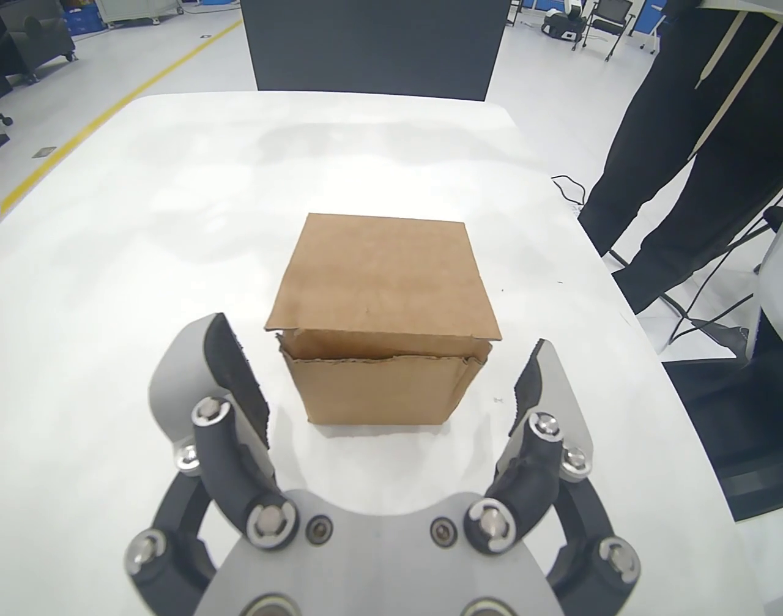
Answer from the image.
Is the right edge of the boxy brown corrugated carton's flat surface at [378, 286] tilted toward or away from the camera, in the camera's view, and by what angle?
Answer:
Away by 3°
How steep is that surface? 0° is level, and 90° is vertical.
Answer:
7°
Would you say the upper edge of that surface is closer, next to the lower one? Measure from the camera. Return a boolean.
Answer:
False
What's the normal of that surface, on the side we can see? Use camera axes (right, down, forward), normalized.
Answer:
x=0.06, y=-0.70, z=-0.71
